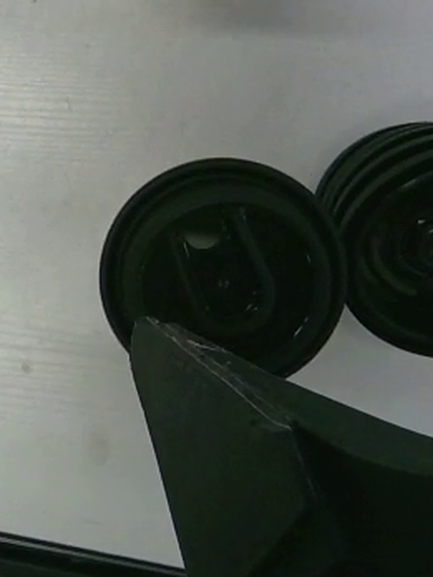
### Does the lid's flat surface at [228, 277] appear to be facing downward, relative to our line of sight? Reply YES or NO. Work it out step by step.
Normal (right, down, forward): x=0.17, y=0.24, z=-0.96
Result: YES

